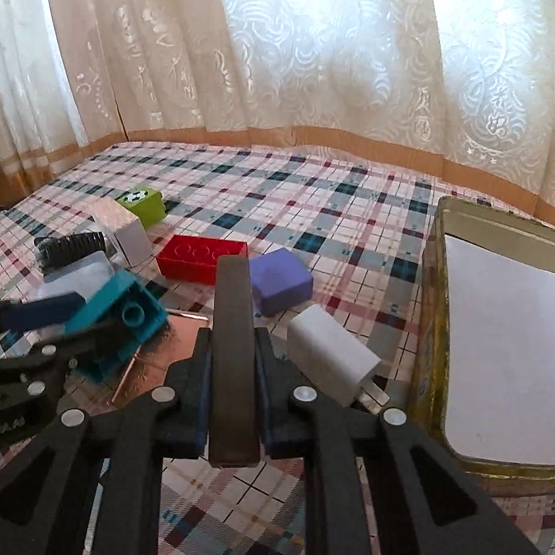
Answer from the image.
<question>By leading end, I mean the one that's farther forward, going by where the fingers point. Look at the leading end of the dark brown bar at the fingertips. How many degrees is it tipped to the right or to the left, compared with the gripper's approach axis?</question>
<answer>0°.</answer>
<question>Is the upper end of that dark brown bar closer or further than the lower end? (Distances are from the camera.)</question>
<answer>Further.</answer>
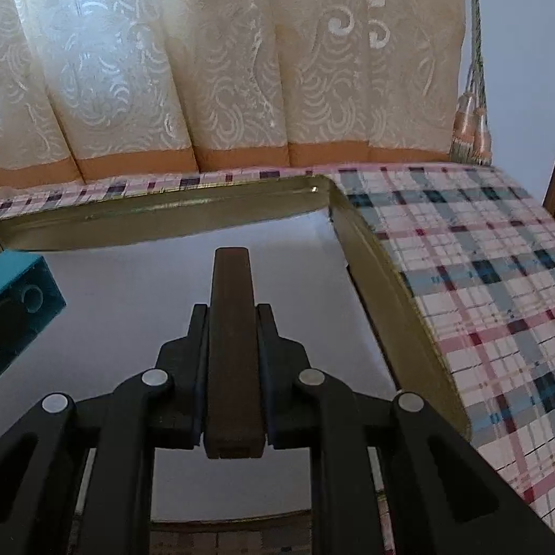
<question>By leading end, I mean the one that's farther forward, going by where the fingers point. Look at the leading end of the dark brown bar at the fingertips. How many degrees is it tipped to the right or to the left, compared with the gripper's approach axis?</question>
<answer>0°.</answer>
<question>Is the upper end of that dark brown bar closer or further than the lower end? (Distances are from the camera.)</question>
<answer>Further.</answer>
